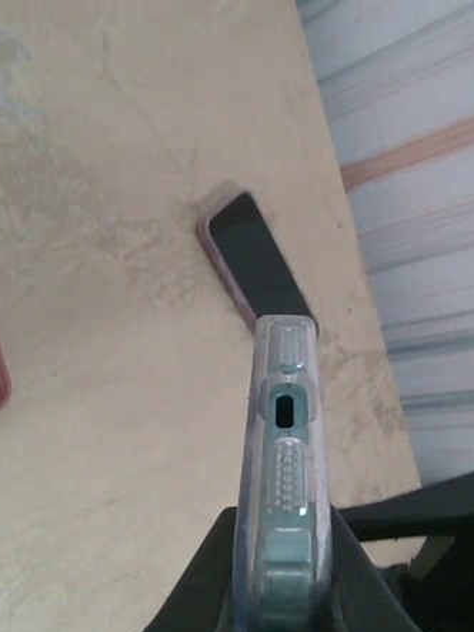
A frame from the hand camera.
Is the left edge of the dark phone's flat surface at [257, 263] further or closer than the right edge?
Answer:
Closer
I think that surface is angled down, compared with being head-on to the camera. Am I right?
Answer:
No
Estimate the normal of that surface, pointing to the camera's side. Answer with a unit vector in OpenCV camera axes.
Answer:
(0.75, -0.16, -0.65)
